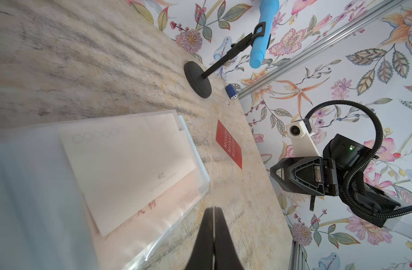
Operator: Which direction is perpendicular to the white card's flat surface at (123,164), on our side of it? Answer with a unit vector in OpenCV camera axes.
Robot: (0.75, -0.39, -0.53)
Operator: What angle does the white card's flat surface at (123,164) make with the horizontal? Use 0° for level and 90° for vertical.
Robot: 2°.
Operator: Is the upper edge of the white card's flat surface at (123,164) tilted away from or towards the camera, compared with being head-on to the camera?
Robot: Away.
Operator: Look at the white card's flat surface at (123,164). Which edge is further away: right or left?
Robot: Right.
